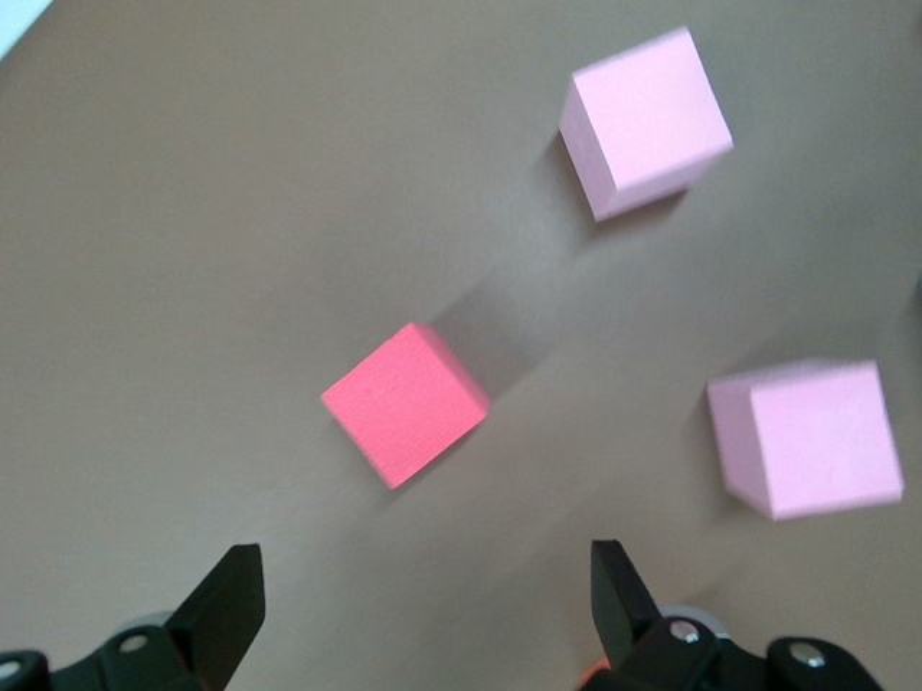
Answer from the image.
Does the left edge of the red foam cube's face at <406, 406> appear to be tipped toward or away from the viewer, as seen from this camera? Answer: away from the viewer
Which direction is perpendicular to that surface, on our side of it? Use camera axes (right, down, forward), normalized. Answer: (-0.09, 0.00, -1.00)
